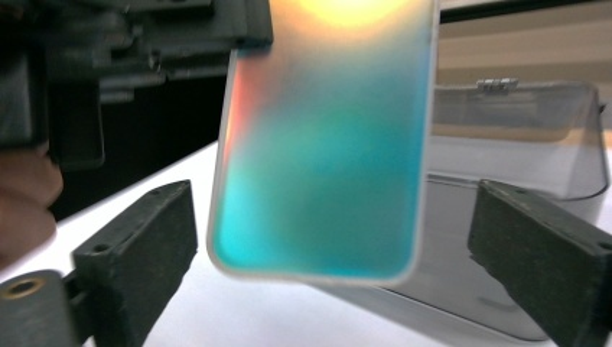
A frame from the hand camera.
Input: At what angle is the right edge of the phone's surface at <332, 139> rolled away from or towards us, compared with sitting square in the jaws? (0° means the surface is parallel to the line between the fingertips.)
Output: Towards us by 2°.
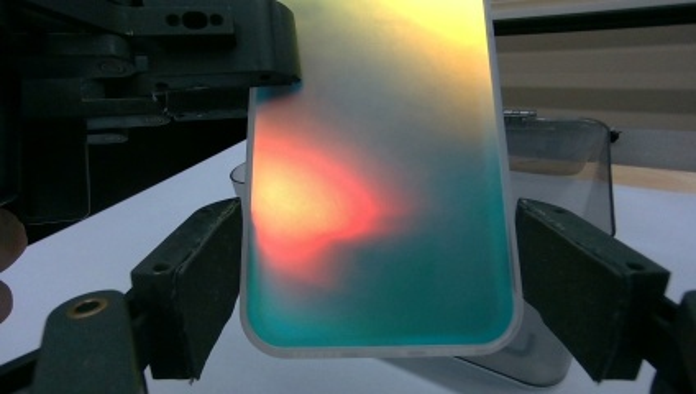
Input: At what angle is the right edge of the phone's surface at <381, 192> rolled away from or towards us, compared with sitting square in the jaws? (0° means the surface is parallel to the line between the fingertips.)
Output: Towards us by 3°.
